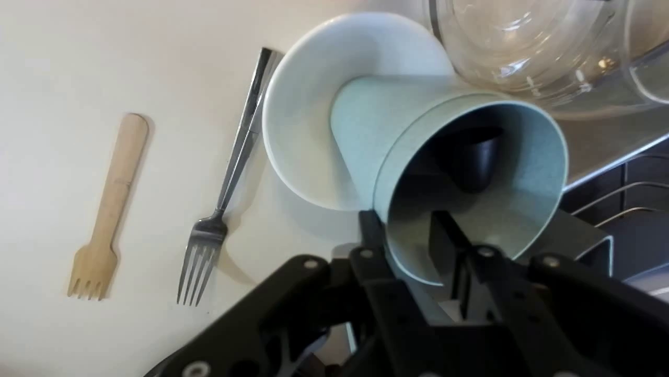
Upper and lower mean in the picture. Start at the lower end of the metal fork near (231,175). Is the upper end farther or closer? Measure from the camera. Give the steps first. Ends: upper (275,50); lower (185,304)
Axis, lower to upper (right, down, forward): (0.40, -0.85, -0.35)
Result: Closer
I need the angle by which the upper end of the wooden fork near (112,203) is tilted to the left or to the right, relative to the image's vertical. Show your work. Ends: upper (136,114); lower (86,299)
Result: 15° to the right
